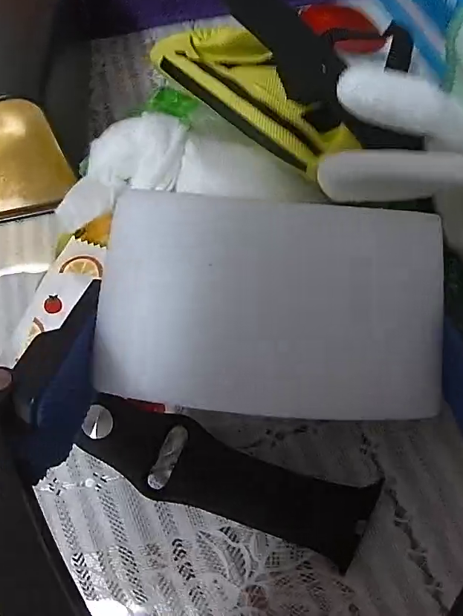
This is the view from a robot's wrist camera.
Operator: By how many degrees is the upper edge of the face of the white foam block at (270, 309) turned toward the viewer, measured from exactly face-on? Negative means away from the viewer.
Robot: -5
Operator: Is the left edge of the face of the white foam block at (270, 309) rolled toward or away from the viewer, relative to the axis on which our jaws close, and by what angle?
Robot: Toward the viewer by 1°.
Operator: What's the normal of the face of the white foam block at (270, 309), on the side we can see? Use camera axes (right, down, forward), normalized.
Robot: (-0.05, -0.09, -0.99)
